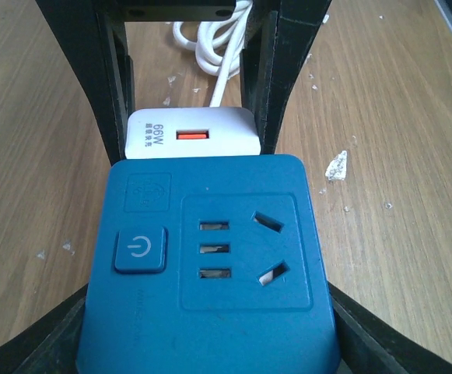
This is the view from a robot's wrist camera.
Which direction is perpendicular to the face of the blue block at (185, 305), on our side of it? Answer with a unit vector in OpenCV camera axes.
x=0.02, y=-0.49, z=-0.87
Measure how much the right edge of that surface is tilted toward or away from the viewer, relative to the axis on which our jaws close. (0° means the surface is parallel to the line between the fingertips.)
toward the viewer by 1°
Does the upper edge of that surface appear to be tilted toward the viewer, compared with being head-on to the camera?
no
